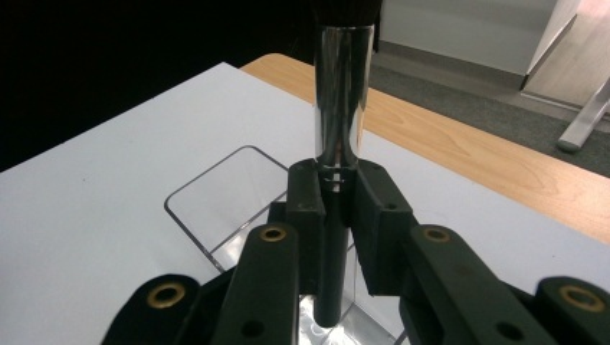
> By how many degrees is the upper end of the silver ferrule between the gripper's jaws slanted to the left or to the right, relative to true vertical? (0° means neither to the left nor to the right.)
to the right by 3 degrees
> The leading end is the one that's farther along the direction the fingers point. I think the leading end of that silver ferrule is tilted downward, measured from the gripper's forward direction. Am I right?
yes
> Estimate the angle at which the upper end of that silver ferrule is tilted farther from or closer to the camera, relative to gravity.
farther from the camera by 13 degrees
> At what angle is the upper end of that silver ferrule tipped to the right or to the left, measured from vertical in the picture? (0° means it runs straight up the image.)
to the right by 1 degree
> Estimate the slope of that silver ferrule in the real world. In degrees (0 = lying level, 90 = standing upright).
76 degrees
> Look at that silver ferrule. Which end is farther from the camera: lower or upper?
the lower end
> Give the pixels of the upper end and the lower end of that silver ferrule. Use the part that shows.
342,26 and 337,190
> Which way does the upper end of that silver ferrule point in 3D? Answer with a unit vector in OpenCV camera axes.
[-0.04, -0.84, -0.55]
